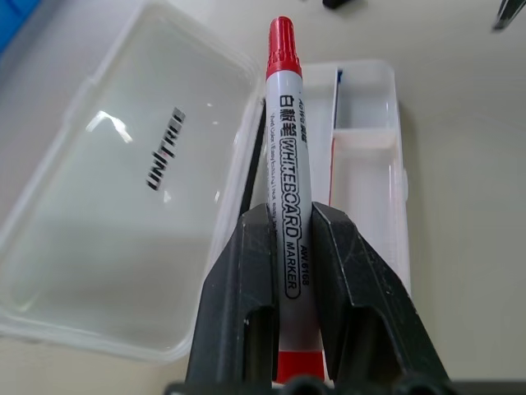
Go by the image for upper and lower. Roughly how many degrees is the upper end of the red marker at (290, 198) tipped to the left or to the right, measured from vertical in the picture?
to the left by 4 degrees

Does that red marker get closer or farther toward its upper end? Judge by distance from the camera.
farther

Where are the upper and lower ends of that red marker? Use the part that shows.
(277, 17) and (302, 381)

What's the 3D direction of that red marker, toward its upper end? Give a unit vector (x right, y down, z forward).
(-0.03, -0.91, 0.42)

